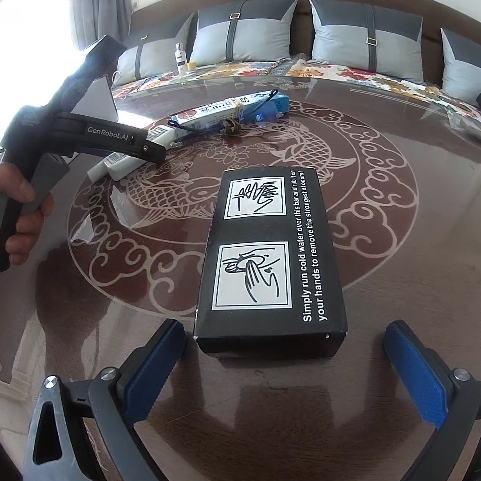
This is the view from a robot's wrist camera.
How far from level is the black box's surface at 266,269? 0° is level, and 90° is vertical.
1 deg

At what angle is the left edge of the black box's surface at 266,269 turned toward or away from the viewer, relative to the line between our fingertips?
Away from the viewer by 2 deg

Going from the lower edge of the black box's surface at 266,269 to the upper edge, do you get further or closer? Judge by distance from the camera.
Further

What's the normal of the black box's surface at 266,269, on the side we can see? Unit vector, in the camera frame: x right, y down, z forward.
[-0.16, -0.62, -0.77]

